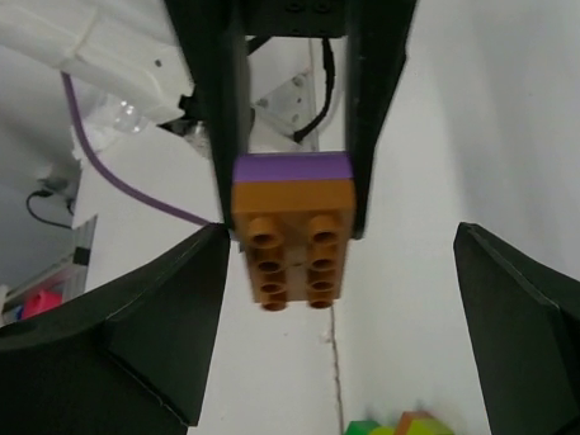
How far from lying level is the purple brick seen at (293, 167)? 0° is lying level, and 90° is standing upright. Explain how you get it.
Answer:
Ends: left (233, 168); right (350, 165)
Axis, right to left (right, down, forward): x=-1.00, y=0.03, z=0.03
Up: x=-0.70, y=-0.28, z=-0.66
Result: 42°
